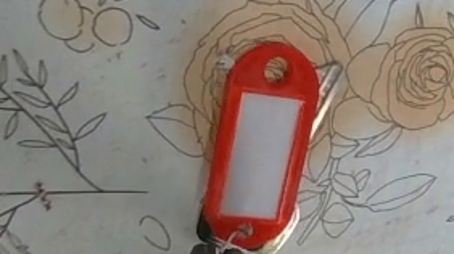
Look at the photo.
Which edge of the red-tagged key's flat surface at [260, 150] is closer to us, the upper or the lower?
upper
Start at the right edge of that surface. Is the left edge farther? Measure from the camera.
no
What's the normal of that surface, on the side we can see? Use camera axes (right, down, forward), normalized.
x=0.23, y=0.27, z=-0.93
